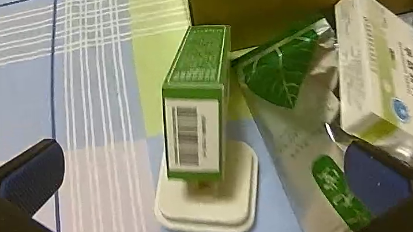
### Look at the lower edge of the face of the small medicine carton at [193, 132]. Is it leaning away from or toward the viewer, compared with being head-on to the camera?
away

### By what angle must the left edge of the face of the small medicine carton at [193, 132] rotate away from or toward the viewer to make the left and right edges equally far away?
turn it 3 degrees toward the viewer

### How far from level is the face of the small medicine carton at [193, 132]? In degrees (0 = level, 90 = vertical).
53 degrees

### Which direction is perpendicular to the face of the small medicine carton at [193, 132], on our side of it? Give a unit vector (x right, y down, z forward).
x=-0.02, y=0.45, z=-0.89

